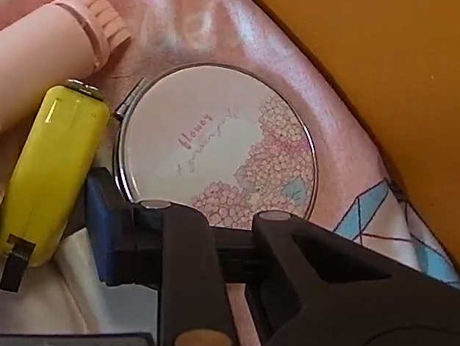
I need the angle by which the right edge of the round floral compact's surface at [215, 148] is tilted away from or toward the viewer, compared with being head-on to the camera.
away from the viewer by 18 degrees

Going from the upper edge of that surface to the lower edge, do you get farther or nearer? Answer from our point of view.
nearer

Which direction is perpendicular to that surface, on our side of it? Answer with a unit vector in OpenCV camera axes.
(0.31, -0.26, -0.91)

